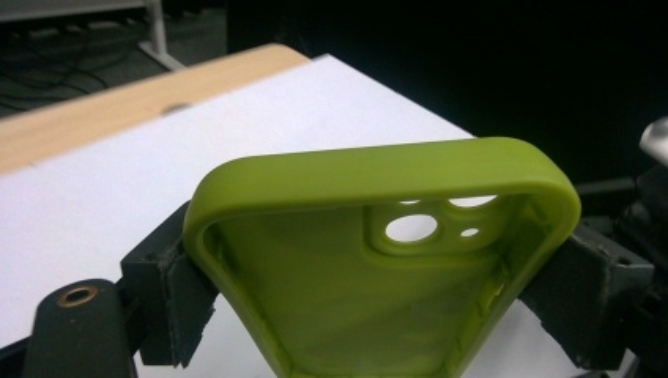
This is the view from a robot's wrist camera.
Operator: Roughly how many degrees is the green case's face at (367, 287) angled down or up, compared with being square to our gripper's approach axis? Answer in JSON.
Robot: {"direction": "down", "degrees": 23}
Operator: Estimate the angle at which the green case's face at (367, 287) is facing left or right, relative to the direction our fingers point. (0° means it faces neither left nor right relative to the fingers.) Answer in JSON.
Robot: {"direction": "right", "degrees": 4}
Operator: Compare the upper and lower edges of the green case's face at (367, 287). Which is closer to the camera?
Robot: The upper edge
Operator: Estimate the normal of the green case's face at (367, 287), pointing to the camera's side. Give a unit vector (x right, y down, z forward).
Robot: (0.06, 0.66, -0.75)
